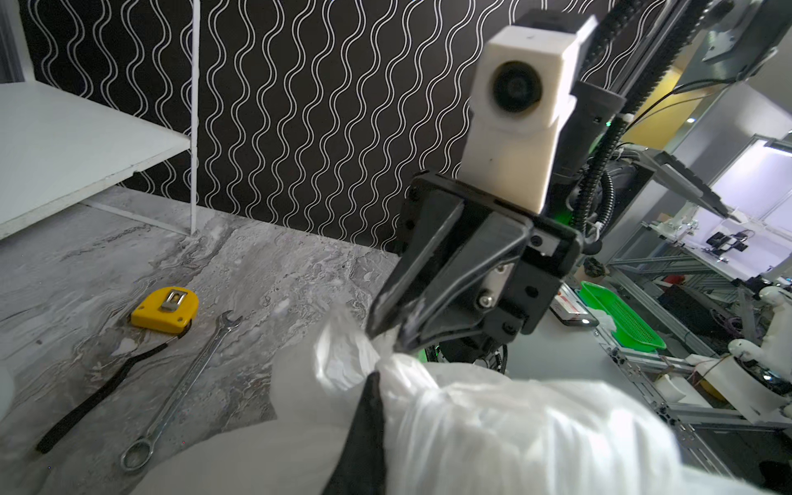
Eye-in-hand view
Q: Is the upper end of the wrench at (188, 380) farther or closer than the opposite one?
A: farther
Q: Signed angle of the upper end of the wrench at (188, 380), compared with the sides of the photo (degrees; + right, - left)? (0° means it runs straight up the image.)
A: 34
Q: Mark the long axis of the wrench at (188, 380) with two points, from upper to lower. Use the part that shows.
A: (234, 313) and (126, 471)
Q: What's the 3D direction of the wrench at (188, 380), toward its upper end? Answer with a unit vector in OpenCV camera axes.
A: (0.03, -0.54, 0.84)
